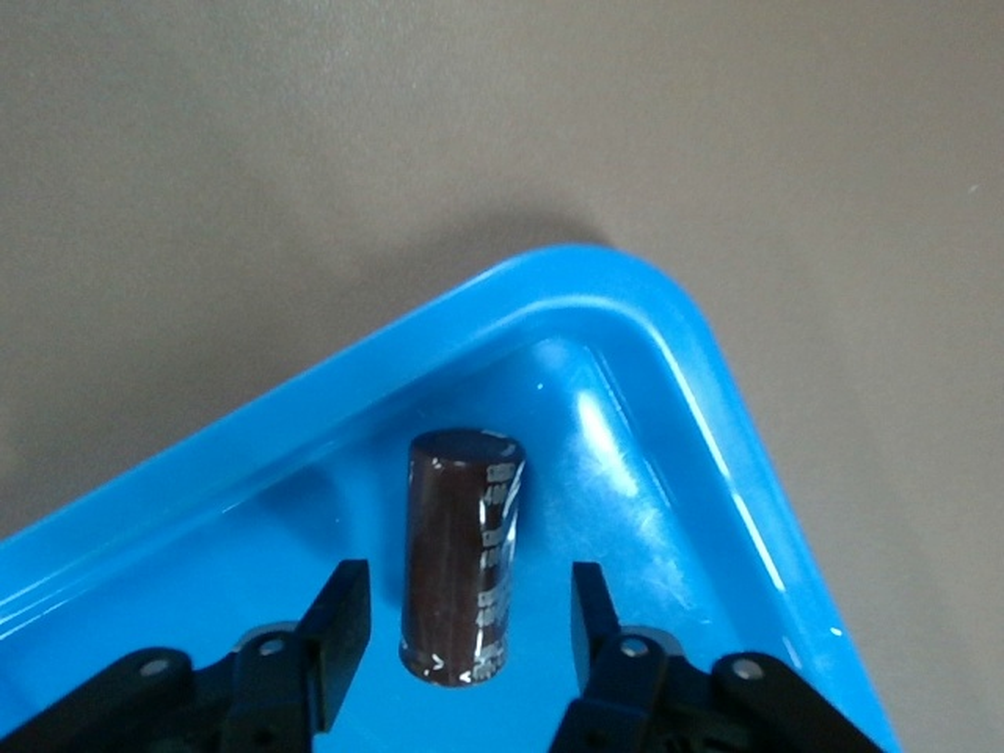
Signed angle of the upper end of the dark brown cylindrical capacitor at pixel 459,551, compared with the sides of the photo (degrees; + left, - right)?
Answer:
-6
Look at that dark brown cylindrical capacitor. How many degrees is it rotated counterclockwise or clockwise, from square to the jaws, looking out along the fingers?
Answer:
7 degrees clockwise
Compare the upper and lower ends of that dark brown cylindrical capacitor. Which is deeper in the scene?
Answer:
lower
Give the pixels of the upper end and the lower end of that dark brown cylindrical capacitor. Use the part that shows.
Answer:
471,429 and 446,685
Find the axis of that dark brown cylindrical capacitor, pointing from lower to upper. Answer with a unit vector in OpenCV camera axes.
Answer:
x=0.11, y=-0.97, z=-0.22
